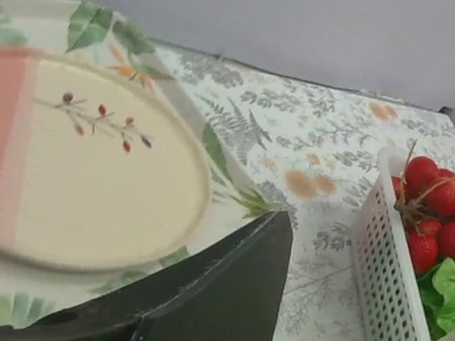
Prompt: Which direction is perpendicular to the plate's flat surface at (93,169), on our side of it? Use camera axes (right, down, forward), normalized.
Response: (0.50, -0.60, -0.63)

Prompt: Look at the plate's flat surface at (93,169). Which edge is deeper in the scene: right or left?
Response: right

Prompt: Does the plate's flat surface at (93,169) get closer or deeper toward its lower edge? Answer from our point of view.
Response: closer

